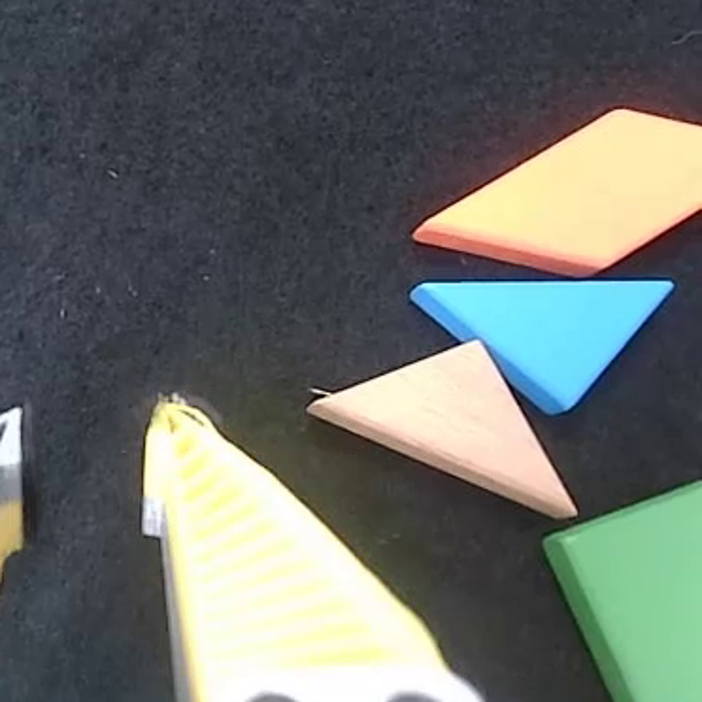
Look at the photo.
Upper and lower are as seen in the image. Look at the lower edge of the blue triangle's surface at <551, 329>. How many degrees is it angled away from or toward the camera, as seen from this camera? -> 19° toward
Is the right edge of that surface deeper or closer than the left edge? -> deeper
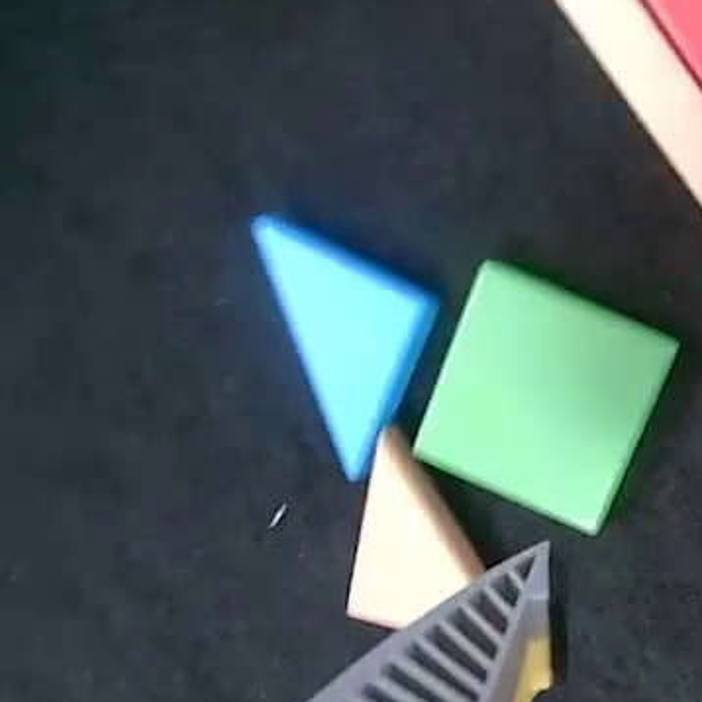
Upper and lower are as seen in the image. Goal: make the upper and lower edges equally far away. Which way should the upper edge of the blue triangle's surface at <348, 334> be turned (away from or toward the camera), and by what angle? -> turn it 7° away from the camera
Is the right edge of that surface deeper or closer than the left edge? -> closer
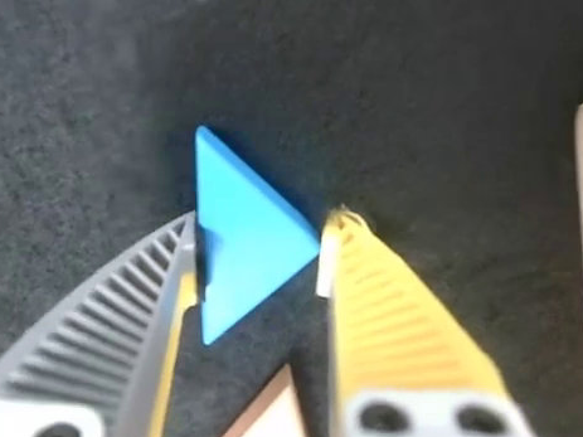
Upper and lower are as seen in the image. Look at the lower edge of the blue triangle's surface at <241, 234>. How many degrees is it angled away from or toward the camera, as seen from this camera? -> 33° away
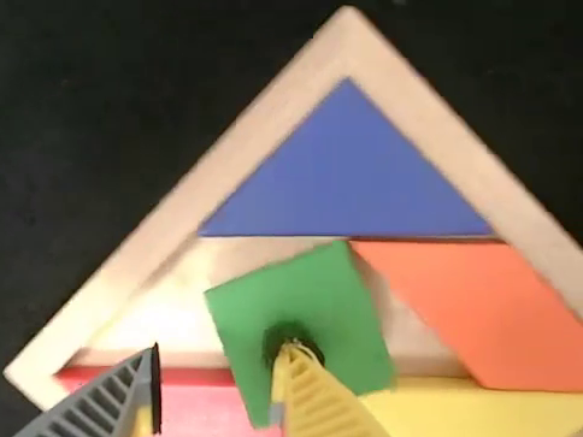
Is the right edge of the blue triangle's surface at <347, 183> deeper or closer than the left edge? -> deeper
